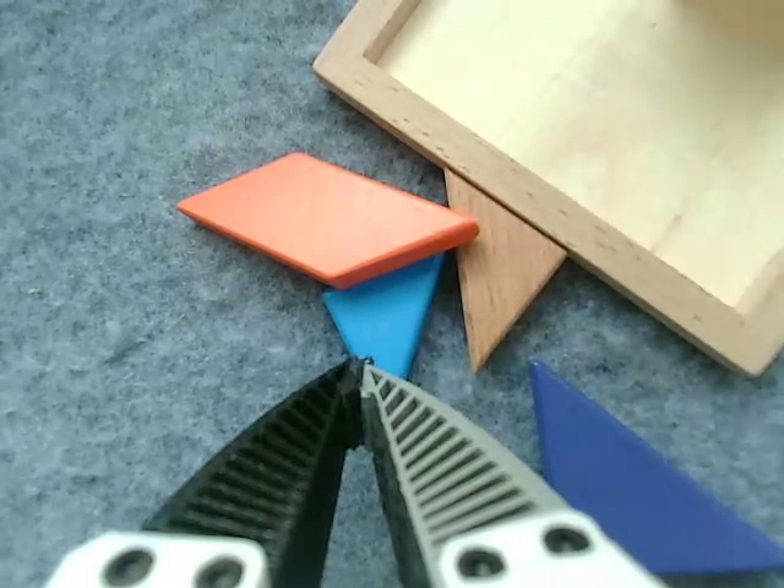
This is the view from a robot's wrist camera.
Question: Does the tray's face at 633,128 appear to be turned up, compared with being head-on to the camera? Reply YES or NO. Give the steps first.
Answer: Normal (right, down, forward): x=-0.14, y=-0.07, z=-0.99
Result: YES

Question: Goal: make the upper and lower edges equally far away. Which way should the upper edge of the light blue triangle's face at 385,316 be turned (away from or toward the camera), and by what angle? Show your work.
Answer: Normal (right, down, forward): x=-0.17, y=-0.10, z=-0.98
Result: Turn it 3° toward the camera

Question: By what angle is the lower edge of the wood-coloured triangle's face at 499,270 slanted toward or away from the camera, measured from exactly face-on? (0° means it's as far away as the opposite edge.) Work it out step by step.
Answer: Normal (right, down, forward): x=-0.16, y=-0.08, z=-0.98
Result: 7° toward

